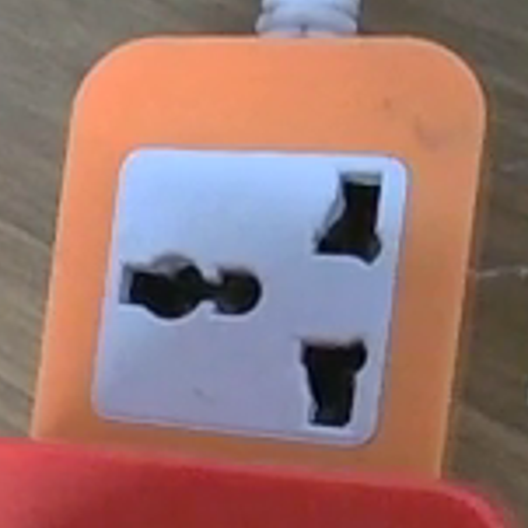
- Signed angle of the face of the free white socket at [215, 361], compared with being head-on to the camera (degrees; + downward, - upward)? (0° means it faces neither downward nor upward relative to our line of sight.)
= -6
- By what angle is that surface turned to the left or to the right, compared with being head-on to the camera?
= 9 degrees left
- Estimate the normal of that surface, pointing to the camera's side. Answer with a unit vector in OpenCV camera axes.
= (-0.13, -0.17, -0.98)
